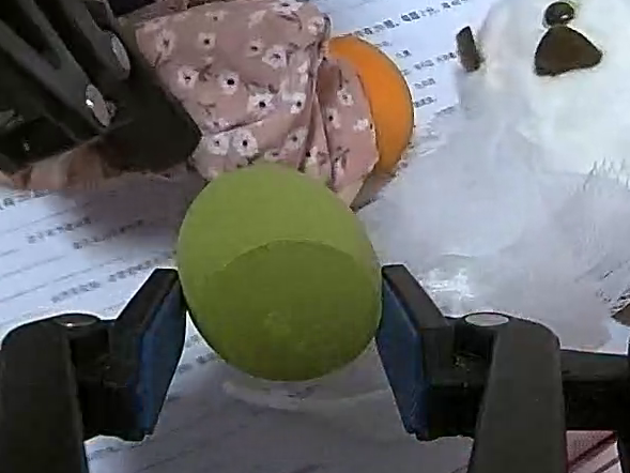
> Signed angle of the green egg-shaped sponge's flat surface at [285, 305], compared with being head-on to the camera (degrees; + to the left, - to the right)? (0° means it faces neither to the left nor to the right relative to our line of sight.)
0
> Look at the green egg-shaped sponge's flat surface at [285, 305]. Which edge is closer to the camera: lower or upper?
Upper
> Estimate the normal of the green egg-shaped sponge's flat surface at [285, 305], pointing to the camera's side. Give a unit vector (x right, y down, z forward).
x=0.04, y=0.31, z=-0.95
